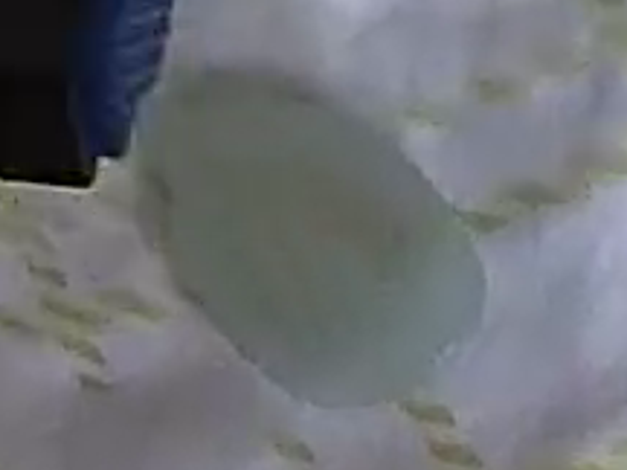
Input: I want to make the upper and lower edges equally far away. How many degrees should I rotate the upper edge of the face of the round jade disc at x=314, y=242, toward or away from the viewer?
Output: Turn it 9 degrees toward the viewer.
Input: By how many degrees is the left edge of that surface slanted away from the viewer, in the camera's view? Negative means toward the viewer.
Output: 25
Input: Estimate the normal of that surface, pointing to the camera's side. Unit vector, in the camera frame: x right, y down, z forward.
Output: x=-0.42, y=-0.15, z=-0.90
